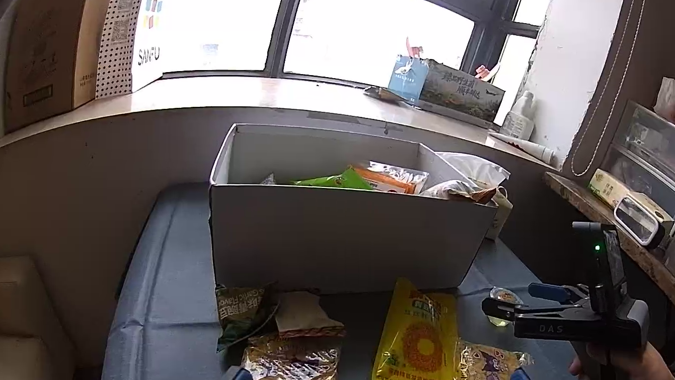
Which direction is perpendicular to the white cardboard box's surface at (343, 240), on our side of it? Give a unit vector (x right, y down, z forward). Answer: x=0.21, y=0.43, z=-0.88
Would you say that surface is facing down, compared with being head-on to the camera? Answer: Yes
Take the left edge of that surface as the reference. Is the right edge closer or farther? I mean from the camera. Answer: Farther
